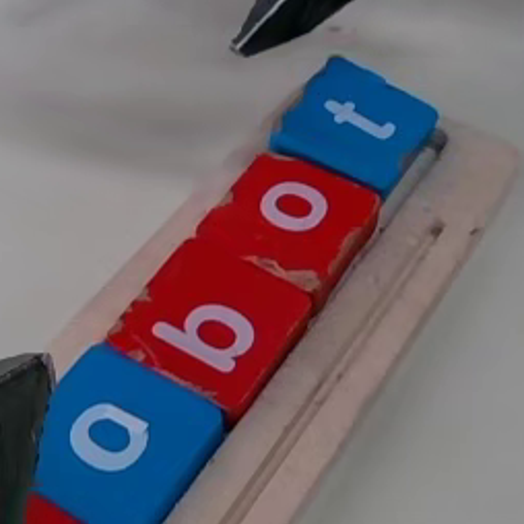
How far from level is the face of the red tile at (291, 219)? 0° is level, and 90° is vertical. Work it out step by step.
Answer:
Normal (right, down, forward): x=0.06, y=-0.61, z=-0.79
Up: x=0.00, y=-0.64, z=-0.77
Result: 4°
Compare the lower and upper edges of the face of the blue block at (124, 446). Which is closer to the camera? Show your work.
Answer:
Normal (right, down, forward): x=0.04, y=-0.60, z=-0.80
Result: lower
